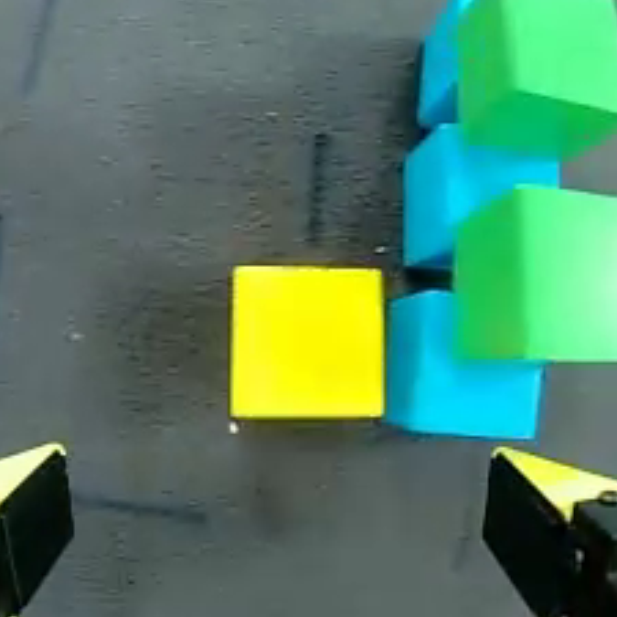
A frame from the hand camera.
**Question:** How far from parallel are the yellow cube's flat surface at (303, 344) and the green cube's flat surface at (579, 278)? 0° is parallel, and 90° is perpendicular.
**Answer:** 2°

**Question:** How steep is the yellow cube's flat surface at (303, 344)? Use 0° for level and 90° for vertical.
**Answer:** 1°

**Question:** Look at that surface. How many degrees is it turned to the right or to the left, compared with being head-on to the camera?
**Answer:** To the right by 6°

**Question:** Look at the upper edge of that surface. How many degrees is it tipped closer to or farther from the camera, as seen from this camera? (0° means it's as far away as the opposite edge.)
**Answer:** Farther from the camera by 1°

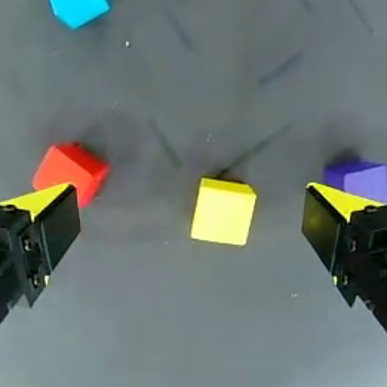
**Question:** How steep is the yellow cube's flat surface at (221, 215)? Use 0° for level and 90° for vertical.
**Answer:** 1°

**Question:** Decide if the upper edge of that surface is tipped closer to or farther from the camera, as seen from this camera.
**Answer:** Closer to the camera

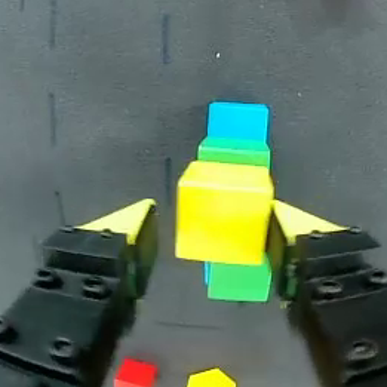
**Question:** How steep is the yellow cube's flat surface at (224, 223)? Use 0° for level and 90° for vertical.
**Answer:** 1°

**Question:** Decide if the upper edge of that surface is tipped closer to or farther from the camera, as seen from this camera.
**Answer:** Closer to the camera

